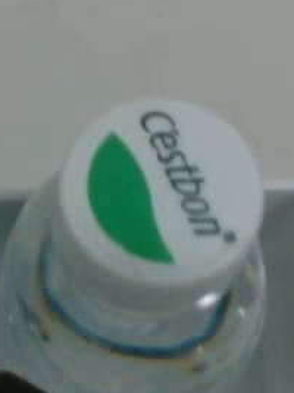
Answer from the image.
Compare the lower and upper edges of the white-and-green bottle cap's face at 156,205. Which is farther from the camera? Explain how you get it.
Normal (right, down, forward): x=0.09, y=-0.32, z=-0.94
Result: The upper edge.
